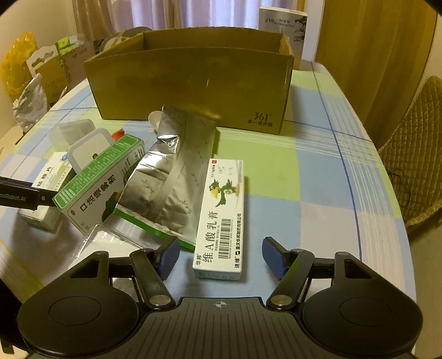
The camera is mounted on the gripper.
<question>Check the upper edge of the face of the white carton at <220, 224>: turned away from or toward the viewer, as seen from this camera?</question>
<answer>away from the viewer</answer>
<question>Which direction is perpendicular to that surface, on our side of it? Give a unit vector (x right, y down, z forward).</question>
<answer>[0.01, -0.66, -0.75]</answer>
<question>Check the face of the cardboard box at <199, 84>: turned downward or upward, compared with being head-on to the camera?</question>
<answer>downward</answer>
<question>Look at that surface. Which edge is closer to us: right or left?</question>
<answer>the right edge</answer>
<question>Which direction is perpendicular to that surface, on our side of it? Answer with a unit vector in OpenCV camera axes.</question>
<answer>[-0.20, 0.76, -0.62]</answer>
